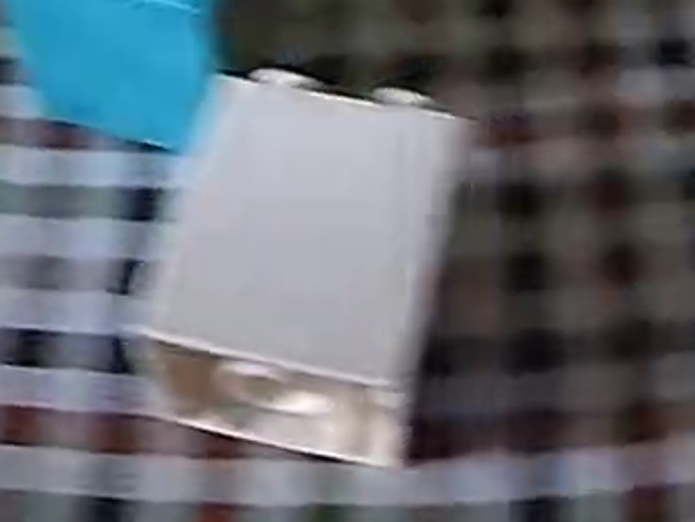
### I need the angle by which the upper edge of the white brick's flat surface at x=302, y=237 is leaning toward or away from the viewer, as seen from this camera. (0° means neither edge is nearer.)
away by 24 degrees

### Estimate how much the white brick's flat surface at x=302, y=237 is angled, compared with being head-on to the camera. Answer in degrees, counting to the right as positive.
-4

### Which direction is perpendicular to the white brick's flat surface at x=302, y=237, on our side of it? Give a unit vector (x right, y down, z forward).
x=-0.03, y=-0.40, z=-0.92

